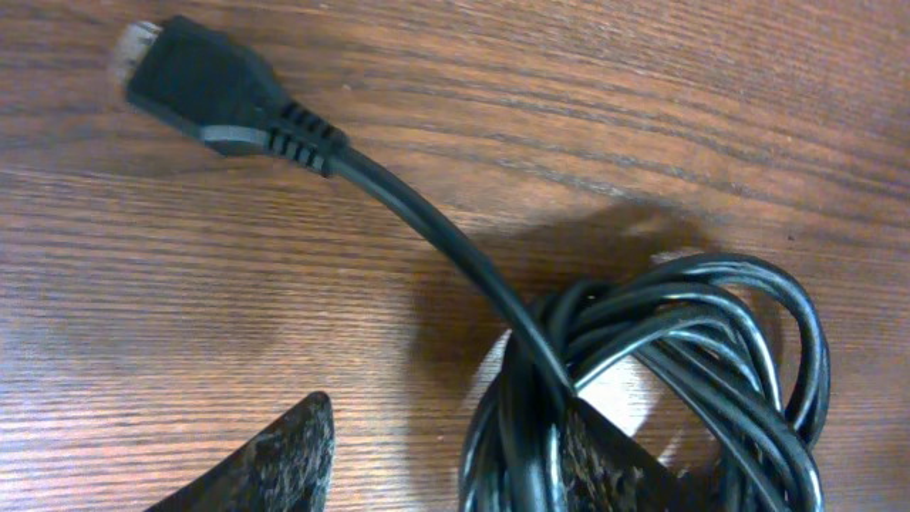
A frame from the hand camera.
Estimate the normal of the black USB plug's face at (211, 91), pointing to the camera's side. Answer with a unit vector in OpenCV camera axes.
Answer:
(0.16, -0.03, -0.99)
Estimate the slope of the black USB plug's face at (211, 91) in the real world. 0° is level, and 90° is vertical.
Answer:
12 degrees
